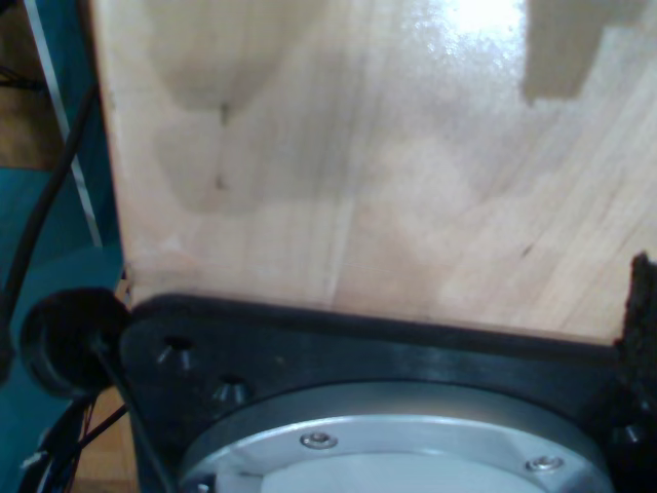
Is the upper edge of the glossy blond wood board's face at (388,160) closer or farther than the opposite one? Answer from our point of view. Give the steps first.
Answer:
Normal (right, down, forward): (-0.03, 0.68, -0.73)
Result: Closer
